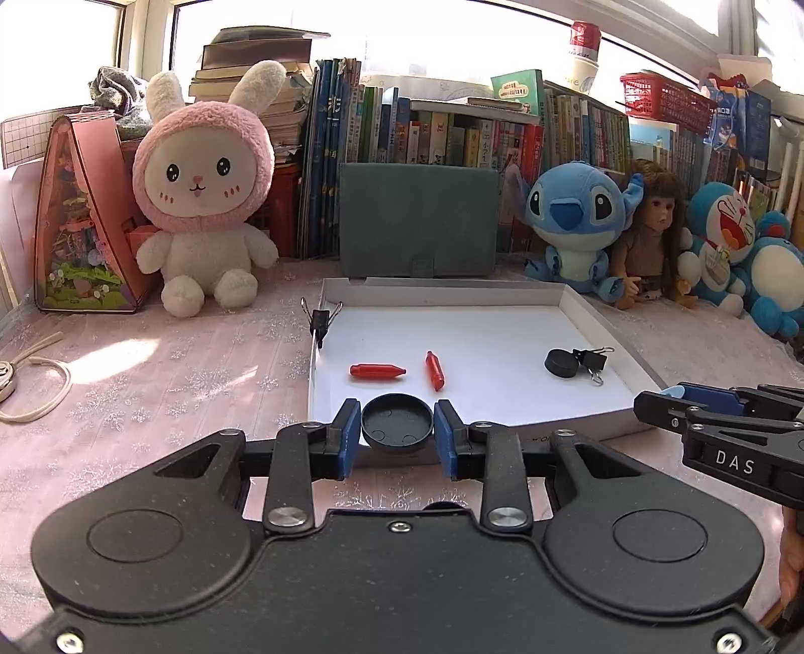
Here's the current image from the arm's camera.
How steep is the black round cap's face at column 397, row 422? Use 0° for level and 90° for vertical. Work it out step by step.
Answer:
Normal (right, down, forward): x=0.03, y=-0.73, z=-0.68
Up: x=0.08, y=-0.84, z=-0.53
Result: 12°
